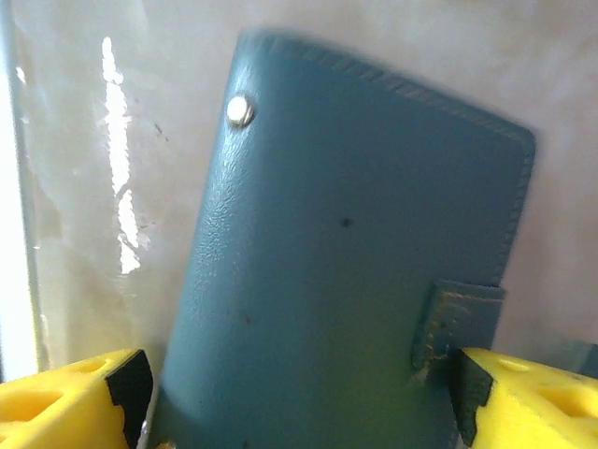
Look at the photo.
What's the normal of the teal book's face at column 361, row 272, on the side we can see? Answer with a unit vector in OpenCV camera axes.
x=0.32, y=0.12, z=-0.94
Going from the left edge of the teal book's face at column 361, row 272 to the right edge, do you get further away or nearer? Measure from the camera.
further away
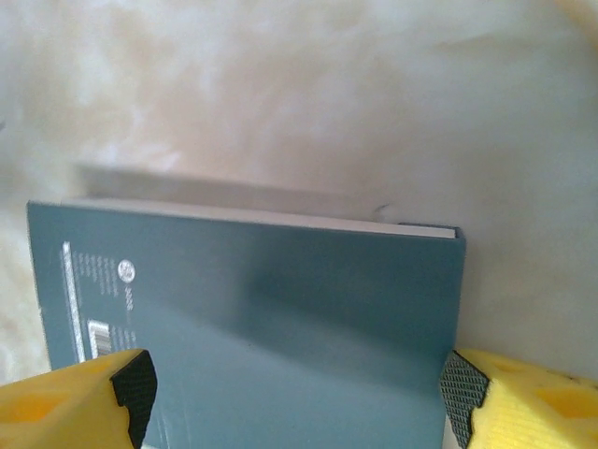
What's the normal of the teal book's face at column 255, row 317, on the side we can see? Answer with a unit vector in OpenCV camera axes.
x=-0.34, y=0.19, z=-0.92
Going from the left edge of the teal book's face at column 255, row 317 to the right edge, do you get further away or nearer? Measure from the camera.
nearer
